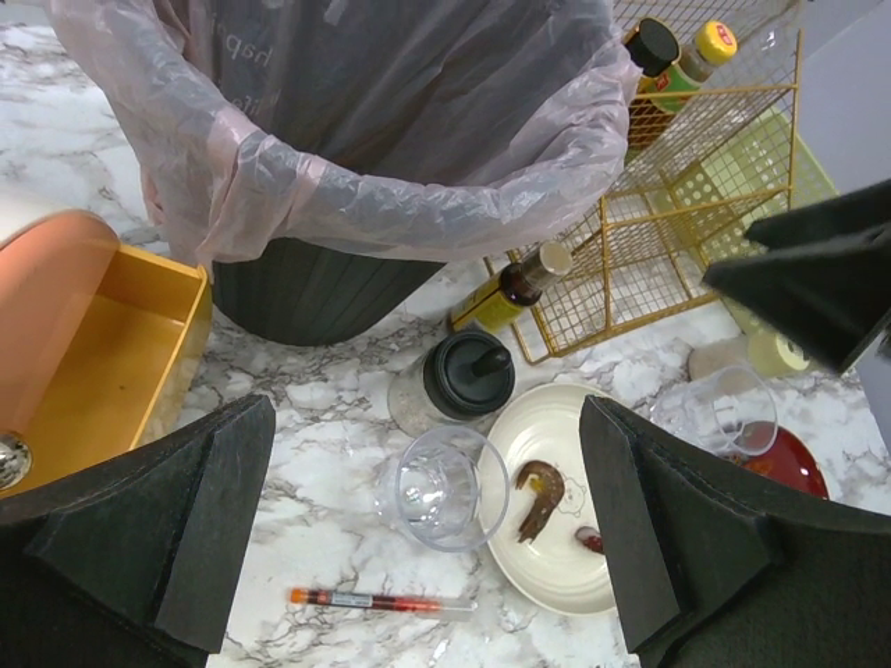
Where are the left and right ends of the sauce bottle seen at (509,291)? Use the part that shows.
(453,331) and (567,250)
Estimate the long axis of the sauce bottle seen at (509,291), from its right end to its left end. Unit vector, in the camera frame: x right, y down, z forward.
x=-0.45, y=0.33, z=0.83
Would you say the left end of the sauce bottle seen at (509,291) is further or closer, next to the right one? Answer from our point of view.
further
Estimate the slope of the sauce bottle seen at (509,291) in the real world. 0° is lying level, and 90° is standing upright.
85 deg
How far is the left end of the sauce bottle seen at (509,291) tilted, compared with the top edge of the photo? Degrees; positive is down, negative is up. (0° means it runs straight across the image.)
35
